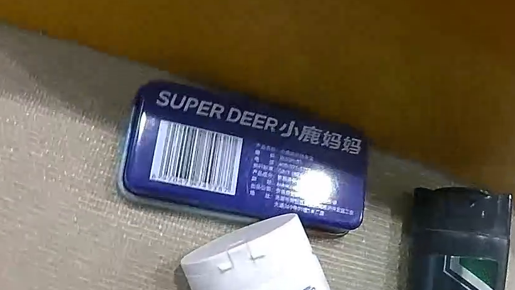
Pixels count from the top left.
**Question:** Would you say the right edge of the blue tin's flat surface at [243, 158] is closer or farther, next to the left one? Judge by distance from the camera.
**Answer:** farther

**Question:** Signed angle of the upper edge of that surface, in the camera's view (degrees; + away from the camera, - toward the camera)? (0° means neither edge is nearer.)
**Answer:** 14

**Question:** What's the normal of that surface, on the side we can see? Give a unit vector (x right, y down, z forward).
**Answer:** [0.32, -0.26, -0.91]

